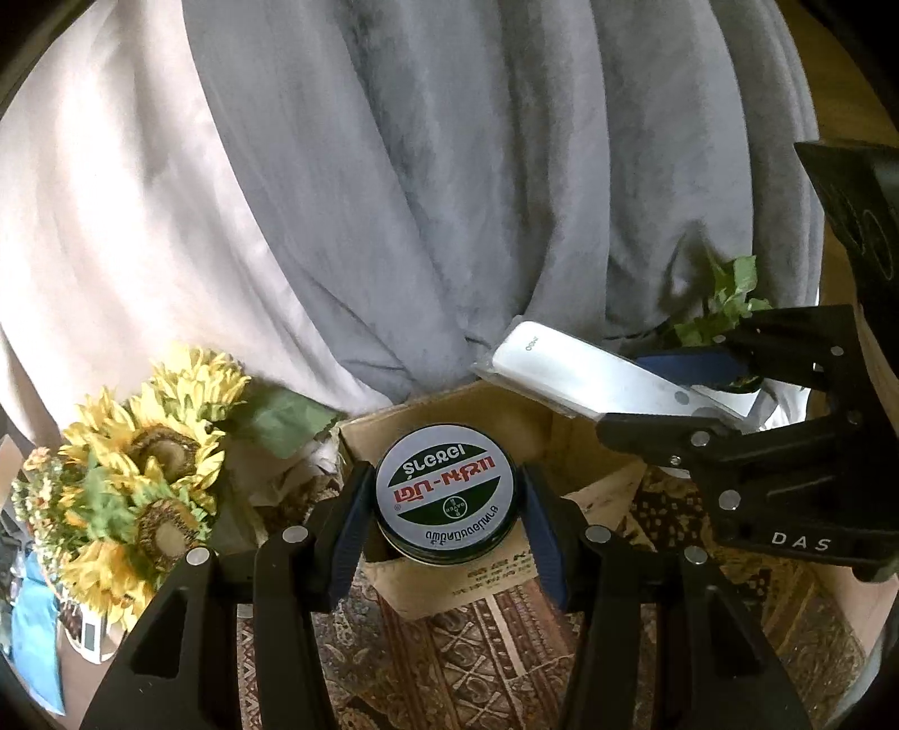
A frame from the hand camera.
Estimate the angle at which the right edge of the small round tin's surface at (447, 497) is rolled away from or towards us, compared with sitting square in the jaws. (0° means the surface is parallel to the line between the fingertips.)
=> 0°
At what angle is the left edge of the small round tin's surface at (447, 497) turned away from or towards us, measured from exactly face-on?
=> 1° towards
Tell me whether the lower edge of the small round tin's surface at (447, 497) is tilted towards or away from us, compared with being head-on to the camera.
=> towards
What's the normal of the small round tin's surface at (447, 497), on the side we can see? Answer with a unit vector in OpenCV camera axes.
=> x=0.02, y=-0.67, z=-0.74
